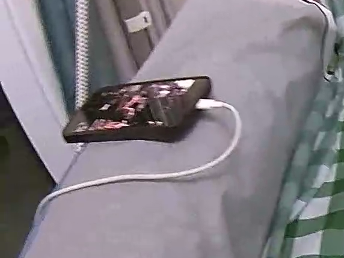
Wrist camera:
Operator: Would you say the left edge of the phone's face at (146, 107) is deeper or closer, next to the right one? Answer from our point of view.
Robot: Deeper.
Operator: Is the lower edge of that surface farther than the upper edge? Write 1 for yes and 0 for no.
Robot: 0
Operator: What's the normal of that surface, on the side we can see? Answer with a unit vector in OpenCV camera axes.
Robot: (-0.37, -0.77, -0.53)
